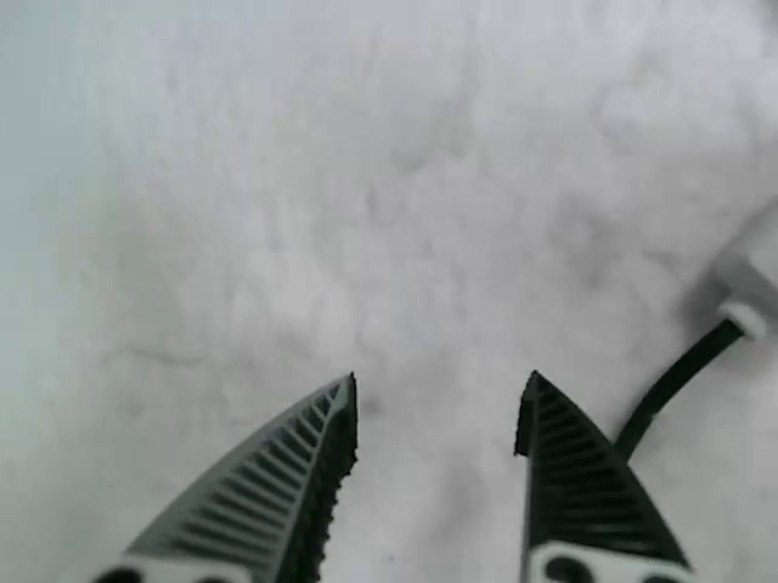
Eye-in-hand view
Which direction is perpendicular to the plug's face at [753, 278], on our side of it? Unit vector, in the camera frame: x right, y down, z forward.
(-0.24, -0.06, -0.97)
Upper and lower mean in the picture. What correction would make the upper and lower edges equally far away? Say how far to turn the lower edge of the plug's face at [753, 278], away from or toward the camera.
turn it away from the camera by 5°
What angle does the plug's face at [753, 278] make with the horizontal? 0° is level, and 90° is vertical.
0°
